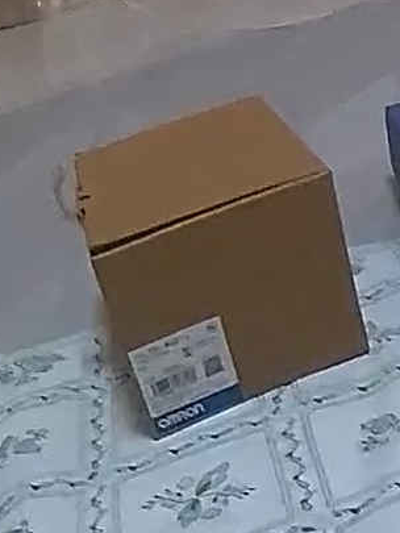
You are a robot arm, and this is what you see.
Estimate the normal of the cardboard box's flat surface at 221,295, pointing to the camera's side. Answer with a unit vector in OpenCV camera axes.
(0.15, 0.31, -0.94)

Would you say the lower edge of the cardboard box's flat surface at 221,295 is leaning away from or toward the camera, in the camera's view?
away from the camera

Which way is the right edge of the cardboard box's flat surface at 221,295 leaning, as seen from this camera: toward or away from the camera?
away from the camera

